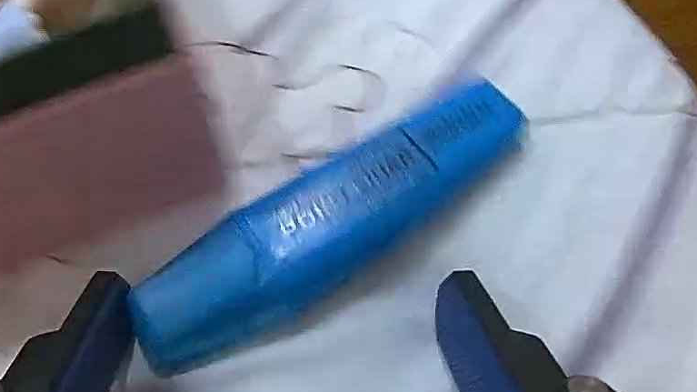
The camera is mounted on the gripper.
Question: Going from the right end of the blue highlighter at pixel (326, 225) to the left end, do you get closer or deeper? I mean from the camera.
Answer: Closer

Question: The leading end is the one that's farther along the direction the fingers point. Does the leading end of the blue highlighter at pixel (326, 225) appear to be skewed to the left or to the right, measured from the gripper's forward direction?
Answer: To the right

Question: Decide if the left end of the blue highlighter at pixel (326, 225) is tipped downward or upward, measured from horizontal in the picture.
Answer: Downward

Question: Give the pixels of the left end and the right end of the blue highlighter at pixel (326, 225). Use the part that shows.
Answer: (136, 343) and (511, 98)

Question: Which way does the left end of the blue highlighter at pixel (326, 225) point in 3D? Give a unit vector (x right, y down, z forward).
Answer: [-0.79, 0.52, -0.32]

